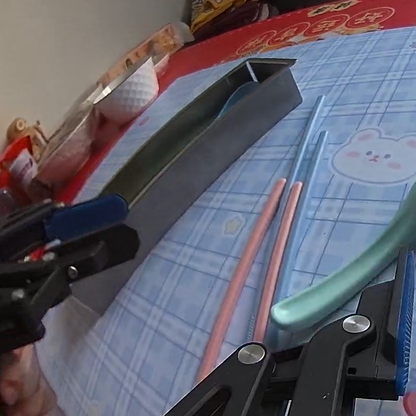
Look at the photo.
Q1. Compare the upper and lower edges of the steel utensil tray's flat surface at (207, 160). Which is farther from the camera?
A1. lower

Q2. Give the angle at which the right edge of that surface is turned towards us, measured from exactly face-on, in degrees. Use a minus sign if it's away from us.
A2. -28

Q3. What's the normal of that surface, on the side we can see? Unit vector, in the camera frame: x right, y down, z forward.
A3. (0.46, 0.41, -0.79)

